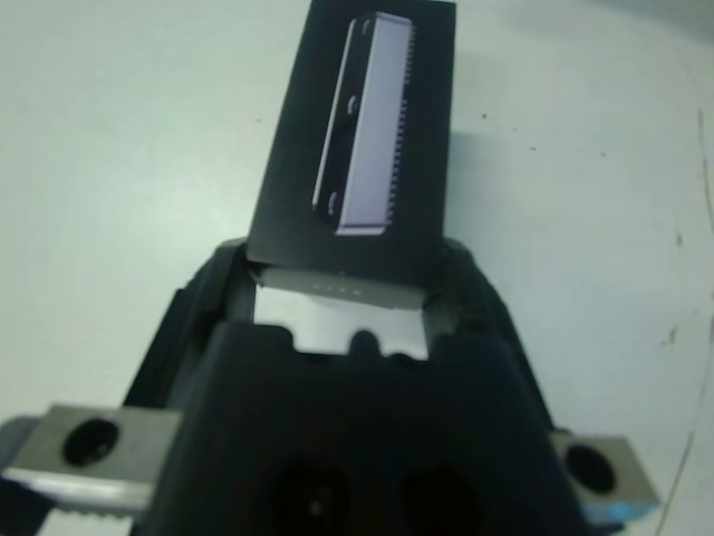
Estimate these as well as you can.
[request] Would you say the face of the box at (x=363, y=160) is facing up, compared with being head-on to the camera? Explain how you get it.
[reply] Normal (right, down, forward): [0.03, -0.24, -0.97]
Result: yes
